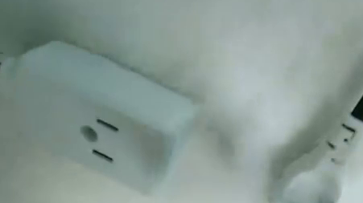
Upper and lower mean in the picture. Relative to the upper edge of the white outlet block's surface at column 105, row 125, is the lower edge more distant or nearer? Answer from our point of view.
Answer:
more distant
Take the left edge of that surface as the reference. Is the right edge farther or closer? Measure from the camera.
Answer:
closer
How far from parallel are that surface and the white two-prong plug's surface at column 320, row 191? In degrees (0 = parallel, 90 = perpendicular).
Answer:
8°
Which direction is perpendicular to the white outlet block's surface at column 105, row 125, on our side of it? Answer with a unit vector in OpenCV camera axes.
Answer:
[-0.35, 0.38, -0.86]
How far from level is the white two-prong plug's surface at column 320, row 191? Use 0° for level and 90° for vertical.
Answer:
10°
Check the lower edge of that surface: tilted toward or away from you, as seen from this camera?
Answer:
away
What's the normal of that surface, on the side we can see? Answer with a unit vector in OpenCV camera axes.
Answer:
[-0.31, 0.26, -0.92]
